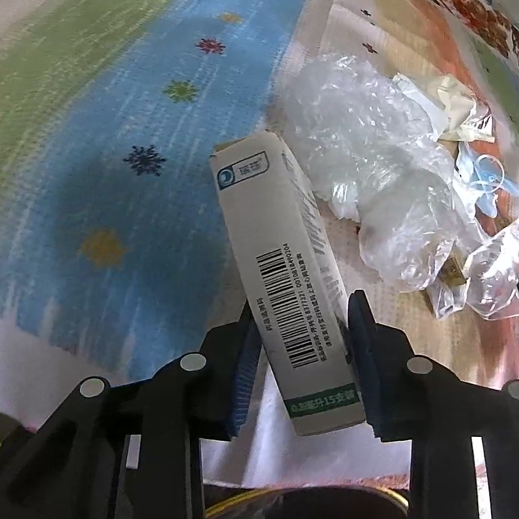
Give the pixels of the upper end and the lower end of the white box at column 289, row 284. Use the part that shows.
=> column 246, row 133 and column 336, row 432
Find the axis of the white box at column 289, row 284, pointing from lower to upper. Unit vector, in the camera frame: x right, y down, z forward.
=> x=-0.27, y=-0.95, z=0.14
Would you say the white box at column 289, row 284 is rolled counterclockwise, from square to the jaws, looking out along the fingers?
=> yes
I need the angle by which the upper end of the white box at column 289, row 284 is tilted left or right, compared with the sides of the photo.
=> 17 degrees left
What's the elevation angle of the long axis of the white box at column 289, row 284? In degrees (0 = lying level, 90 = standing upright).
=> 4 degrees
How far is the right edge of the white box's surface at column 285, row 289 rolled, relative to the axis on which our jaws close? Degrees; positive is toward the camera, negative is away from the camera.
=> 4
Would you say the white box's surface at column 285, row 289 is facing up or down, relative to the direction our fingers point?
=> up
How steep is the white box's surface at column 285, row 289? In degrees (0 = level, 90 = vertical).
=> 33 degrees
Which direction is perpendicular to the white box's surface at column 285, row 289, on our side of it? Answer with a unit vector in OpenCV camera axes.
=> x=-0.18, y=-0.09, z=-0.98
